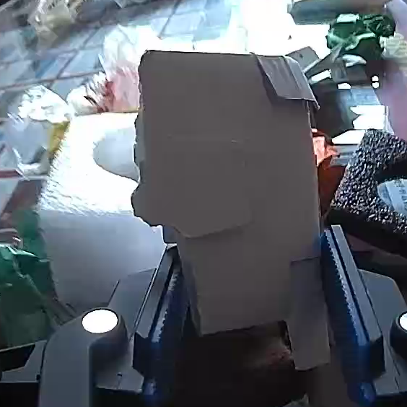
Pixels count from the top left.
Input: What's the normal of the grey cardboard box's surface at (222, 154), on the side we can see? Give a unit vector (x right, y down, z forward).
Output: (0.09, 0.13, -0.99)
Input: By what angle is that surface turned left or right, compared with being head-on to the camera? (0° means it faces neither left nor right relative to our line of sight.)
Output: 7 deg right
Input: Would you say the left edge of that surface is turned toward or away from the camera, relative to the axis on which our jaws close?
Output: toward the camera
